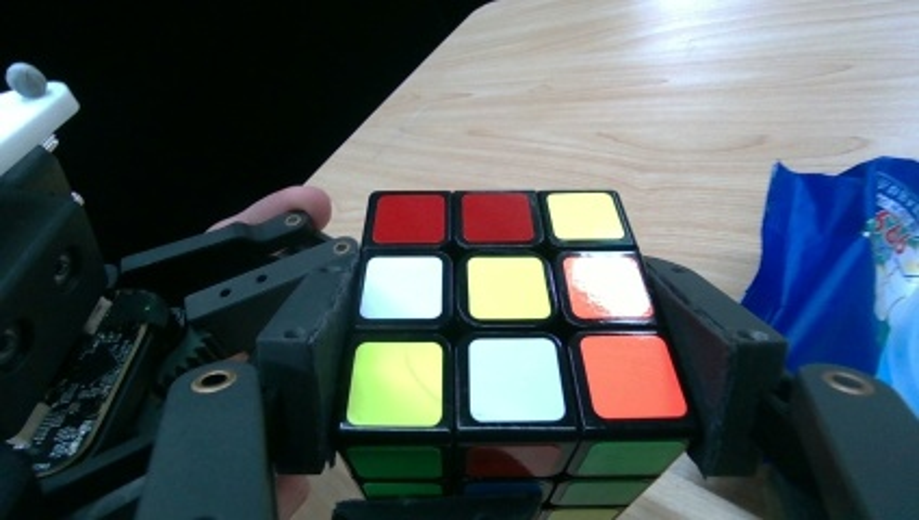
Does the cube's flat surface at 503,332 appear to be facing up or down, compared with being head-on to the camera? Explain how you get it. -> Normal (right, down, forward): [-0.01, -0.64, -0.77]
Result: Up.
